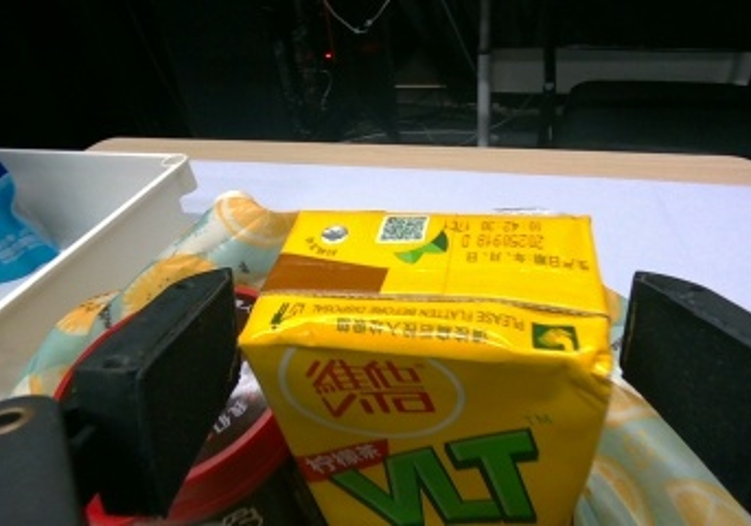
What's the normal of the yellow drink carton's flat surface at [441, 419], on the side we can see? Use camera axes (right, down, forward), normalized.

(-0.20, 0.58, -0.79)

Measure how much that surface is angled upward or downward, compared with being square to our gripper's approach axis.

18 deg down

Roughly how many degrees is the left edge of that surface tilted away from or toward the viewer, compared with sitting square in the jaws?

11 deg away

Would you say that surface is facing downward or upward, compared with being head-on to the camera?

down

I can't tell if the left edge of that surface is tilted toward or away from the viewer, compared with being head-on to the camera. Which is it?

away

